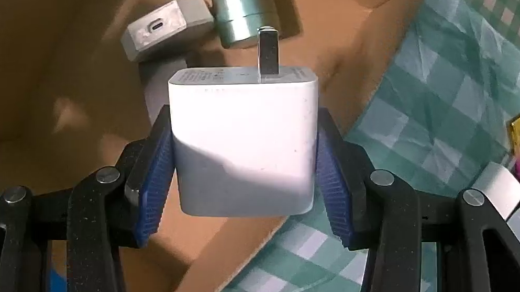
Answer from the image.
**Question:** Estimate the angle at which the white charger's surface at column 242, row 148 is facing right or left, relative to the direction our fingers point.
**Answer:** left by 2°

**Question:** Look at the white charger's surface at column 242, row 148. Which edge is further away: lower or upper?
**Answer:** the lower edge

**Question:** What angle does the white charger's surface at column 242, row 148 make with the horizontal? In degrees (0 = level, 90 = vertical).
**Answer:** 12°

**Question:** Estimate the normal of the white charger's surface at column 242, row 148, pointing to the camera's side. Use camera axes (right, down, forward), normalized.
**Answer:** x=0.02, y=0.41, z=-0.91

